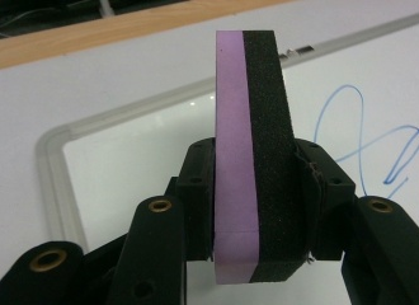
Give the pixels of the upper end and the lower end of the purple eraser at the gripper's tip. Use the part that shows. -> (232, 31) and (239, 282)
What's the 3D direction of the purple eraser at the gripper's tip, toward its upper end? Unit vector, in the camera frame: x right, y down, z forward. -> (0.02, -0.86, 0.50)
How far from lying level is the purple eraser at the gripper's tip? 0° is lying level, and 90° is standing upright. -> 6°.
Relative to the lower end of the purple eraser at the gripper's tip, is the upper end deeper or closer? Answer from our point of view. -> Deeper.
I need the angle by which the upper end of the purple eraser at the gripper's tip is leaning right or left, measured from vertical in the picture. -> 2° left.
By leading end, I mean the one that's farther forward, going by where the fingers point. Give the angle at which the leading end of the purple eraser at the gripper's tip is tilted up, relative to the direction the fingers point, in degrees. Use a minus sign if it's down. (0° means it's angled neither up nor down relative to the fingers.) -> 42
